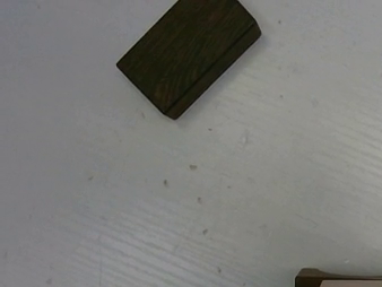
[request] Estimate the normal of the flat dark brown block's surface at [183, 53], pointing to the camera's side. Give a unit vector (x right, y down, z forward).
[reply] x=-0.31, y=-0.07, z=-0.95
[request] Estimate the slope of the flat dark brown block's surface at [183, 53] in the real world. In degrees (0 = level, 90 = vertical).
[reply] 4 degrees
